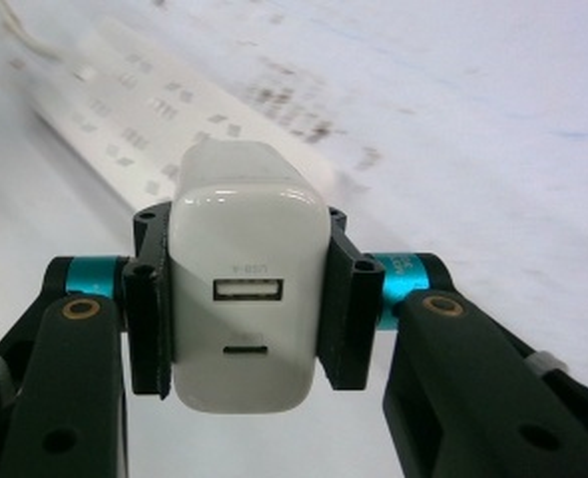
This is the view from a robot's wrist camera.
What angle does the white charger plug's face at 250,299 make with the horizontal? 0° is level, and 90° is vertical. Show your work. Normal (right, down, forward): (0.23, 0.30, -0.93)
Up: (-0.15, -0.33, -0.93)
Result: 43°
